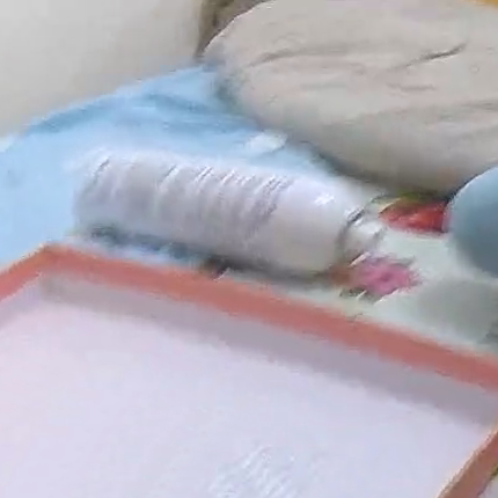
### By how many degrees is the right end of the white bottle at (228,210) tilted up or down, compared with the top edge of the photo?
Down by 12°.

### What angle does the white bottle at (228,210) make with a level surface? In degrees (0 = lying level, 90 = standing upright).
1°.

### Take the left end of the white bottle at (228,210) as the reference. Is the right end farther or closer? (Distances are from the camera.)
Closer.

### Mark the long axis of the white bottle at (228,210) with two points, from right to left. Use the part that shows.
(378,245) and (80,185)

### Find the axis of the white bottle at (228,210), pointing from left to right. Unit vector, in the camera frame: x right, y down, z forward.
(0.81, 0.25, -0.54)

